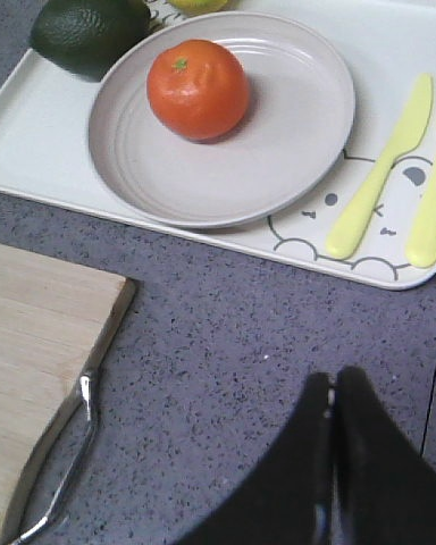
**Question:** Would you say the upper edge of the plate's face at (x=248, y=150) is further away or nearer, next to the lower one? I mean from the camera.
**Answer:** Further away

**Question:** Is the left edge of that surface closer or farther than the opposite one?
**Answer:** Farther

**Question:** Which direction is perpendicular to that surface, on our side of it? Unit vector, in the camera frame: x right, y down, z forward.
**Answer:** (-0.24, -0.44, -0.87)

